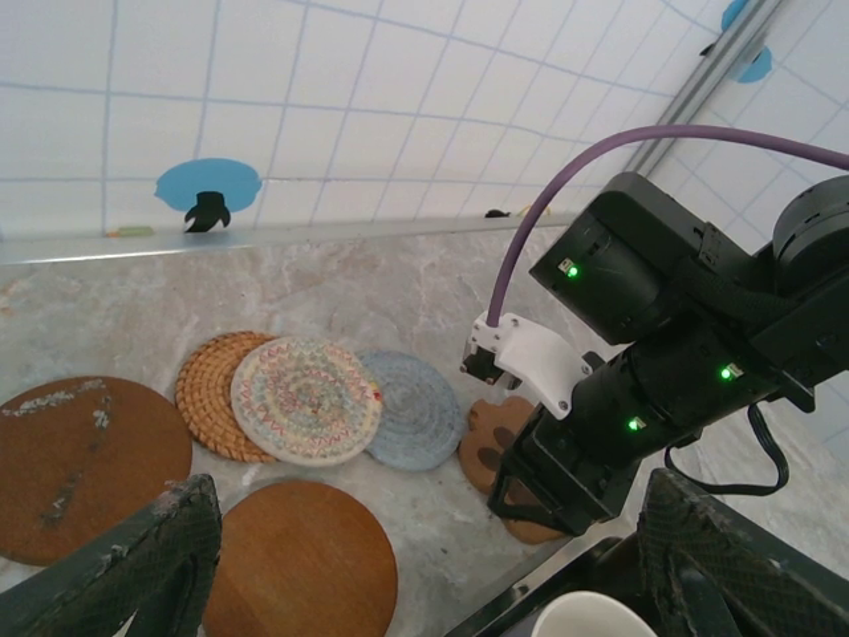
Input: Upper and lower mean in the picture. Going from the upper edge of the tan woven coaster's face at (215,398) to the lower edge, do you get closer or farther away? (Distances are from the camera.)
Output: closer
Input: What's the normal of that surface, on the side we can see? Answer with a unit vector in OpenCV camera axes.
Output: (0.38, -0.66, -0.64)
